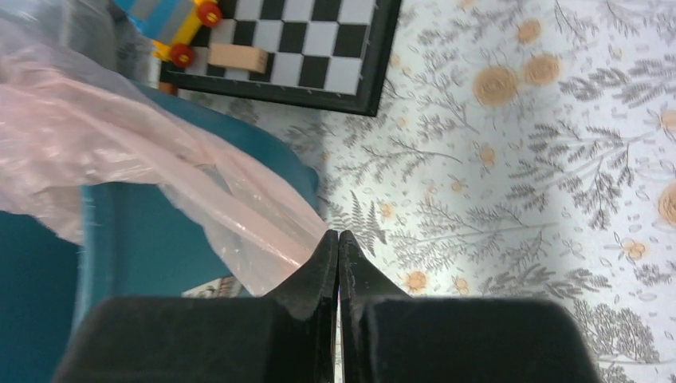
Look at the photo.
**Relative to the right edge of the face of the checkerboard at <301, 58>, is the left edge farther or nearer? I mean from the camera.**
Farther

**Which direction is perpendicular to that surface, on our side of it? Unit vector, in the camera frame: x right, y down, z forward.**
x=-0.43, y=0.00, z=-0.90

